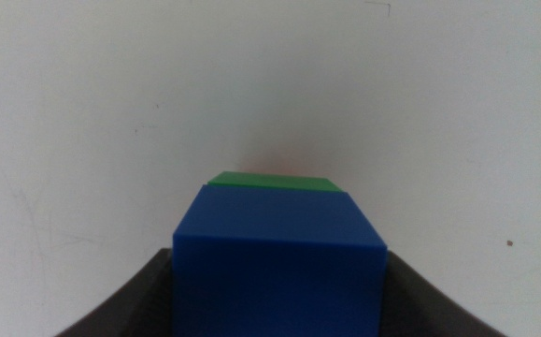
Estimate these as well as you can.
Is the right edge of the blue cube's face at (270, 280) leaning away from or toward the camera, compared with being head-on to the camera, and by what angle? away from the camera by 5 deg
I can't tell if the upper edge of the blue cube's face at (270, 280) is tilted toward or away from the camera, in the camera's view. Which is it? toward the camera
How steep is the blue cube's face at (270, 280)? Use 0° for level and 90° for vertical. 4 deg
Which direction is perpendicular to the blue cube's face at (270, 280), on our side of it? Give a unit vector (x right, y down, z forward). (0.09, 0.07, -0.99)
